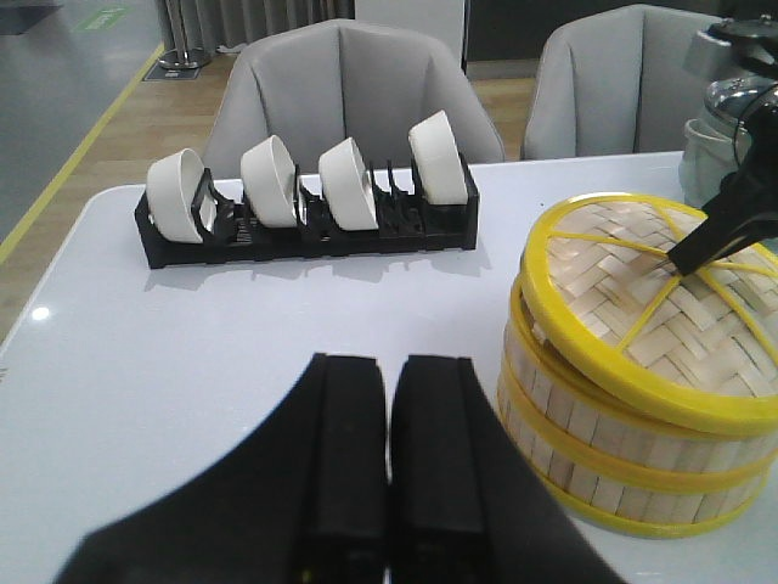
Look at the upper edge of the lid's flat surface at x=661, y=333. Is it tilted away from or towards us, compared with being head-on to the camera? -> Away.
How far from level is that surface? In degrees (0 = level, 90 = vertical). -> 13°.
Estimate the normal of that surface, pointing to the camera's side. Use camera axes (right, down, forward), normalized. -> (-0.04, -0.62, -0.78)
